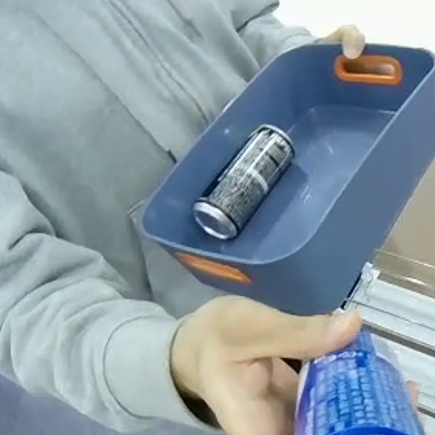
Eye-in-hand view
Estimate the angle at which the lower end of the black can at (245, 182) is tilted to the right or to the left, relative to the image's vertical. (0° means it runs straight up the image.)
36° left

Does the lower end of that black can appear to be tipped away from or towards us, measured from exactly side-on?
towards

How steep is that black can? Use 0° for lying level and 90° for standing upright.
1°

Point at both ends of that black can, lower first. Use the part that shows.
(208, 234) and (283, 132)

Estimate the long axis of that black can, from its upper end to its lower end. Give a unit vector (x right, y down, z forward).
[-0.54, 0.78, -0.33]

